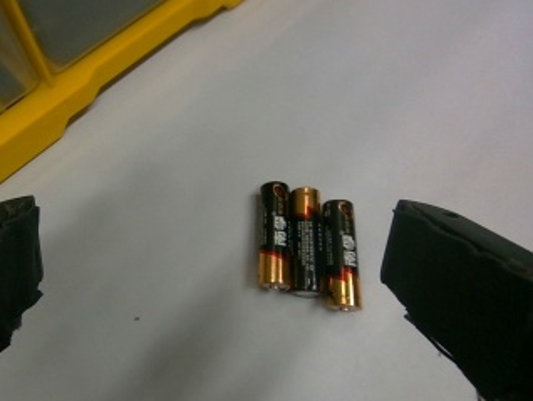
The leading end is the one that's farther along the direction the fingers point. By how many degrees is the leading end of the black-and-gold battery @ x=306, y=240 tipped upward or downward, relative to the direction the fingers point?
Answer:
51° up.
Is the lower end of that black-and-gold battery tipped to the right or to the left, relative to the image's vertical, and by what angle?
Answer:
3° right.
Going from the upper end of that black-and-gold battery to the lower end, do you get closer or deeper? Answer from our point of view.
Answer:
Closer.
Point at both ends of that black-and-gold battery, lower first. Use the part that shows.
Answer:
x=309, y=295 and x=303, y=187
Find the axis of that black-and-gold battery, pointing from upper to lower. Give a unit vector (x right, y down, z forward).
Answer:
x=0.01, y=0.93, z=-0.37
